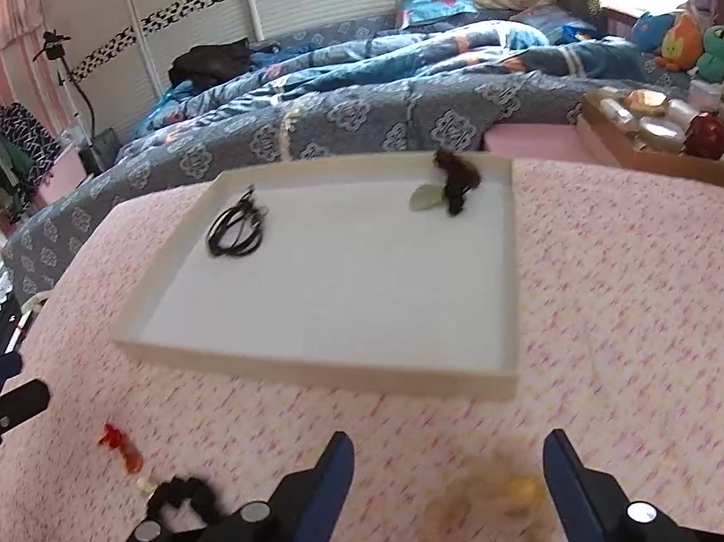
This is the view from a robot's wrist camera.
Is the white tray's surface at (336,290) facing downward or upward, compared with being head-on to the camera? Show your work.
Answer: Normal (right, down, forward): [-0.21, -0.69, -0.69]
Result: upward
